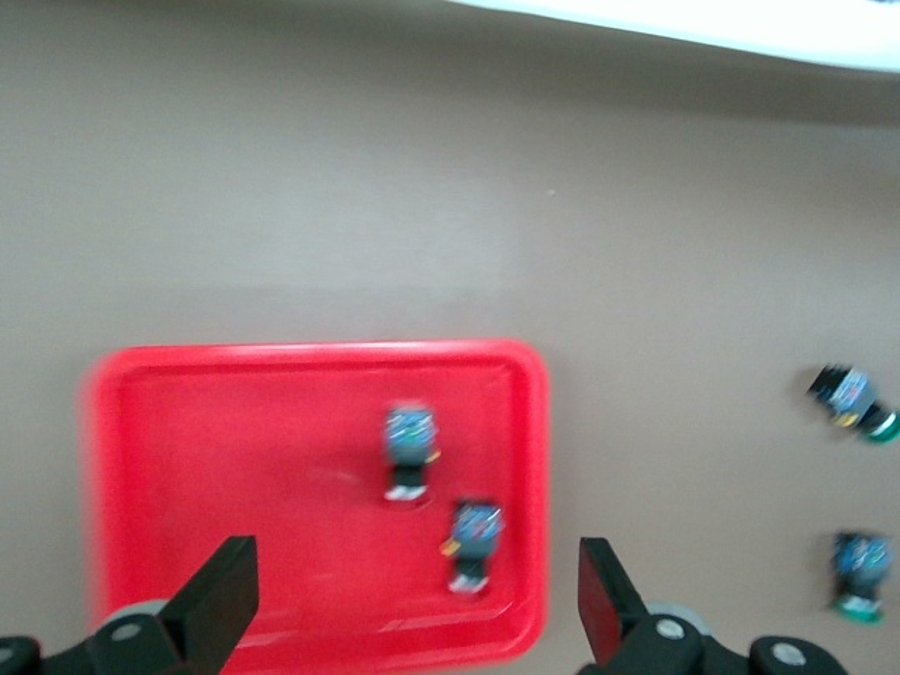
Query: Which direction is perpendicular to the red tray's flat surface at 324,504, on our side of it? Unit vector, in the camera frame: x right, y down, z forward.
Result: (0.18, 0.05, -0.98)
